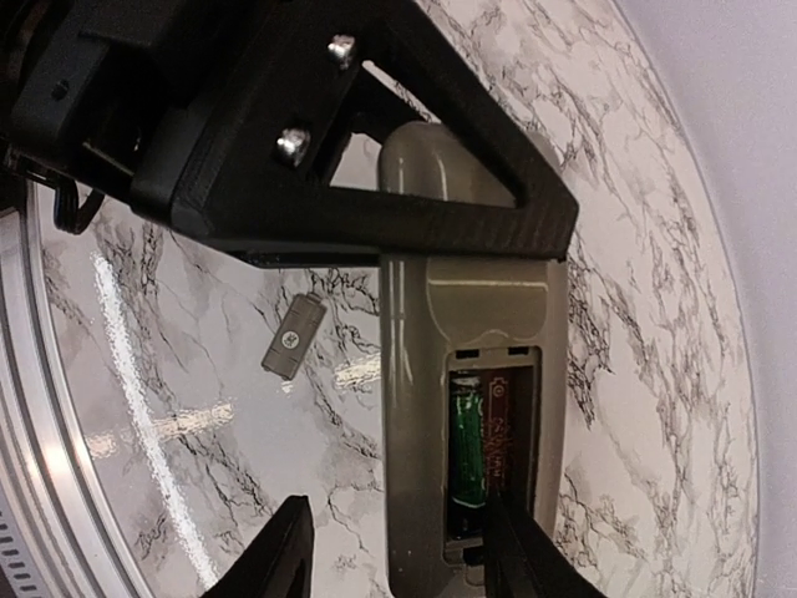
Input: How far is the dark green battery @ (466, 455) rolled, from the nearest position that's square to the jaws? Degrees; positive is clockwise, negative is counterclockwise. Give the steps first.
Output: Ends: upper (465, 372); lower (465, 537)
Axis, lower to upper (right, down, forward): x=-0.04, y=-1.00, z=-0.01
Fingers: x=-0.02, y=-0.45, z=0.89
Result: -2
